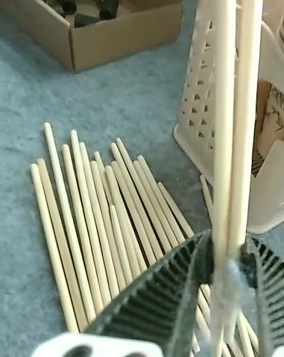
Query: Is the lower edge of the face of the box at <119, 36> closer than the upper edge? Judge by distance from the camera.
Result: Nope
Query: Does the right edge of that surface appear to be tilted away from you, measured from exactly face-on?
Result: Yep
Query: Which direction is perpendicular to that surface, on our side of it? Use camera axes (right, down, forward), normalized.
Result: (0.65, 0.66, -0.38)
